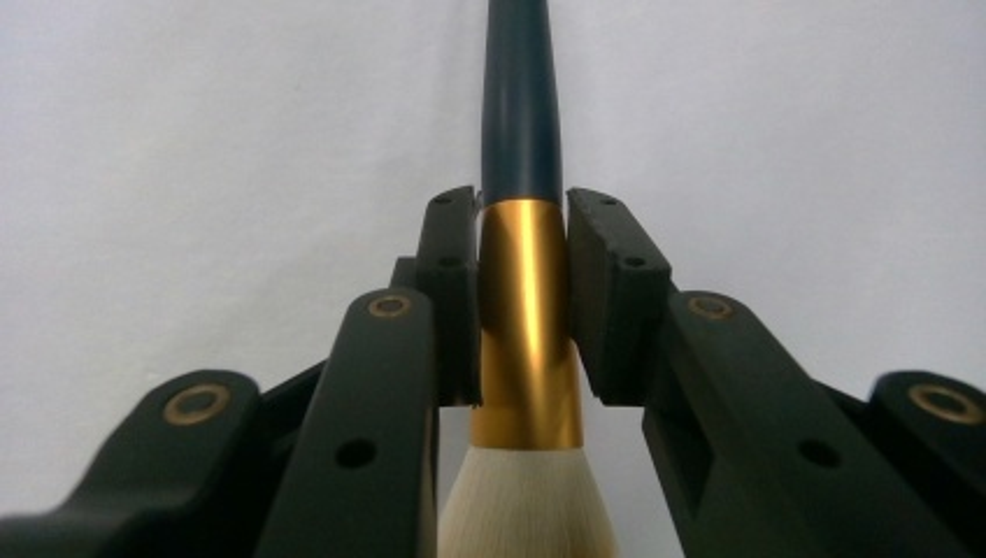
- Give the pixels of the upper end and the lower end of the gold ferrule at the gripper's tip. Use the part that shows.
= (519, 202) and (535, 449)
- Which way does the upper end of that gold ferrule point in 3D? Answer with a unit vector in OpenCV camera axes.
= (-0.05, -0.98, 0.21)
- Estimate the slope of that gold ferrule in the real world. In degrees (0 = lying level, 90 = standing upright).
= 7 degrees.
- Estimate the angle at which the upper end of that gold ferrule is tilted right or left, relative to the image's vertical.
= Left by 4 degrees.
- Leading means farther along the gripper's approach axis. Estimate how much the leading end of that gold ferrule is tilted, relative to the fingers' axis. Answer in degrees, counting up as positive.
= 60
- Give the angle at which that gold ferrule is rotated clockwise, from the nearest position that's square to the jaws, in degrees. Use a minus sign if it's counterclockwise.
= -3
